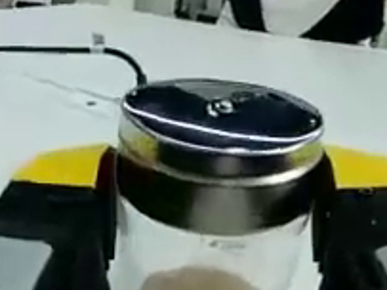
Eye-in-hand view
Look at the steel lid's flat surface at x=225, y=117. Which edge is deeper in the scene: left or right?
the right edge
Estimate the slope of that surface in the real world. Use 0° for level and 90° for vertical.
6°
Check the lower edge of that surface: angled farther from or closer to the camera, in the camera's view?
closer to the camera
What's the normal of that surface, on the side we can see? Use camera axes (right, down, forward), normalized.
(0.09, -0.84, -0.54)
